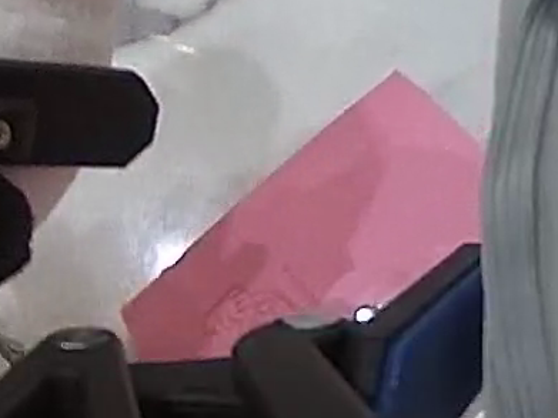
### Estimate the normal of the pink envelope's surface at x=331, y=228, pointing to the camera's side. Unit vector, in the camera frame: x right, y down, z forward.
[-0.41, -0.49, -0.77]

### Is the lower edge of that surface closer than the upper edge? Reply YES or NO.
YES

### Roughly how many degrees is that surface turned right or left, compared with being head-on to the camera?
Left by 25°

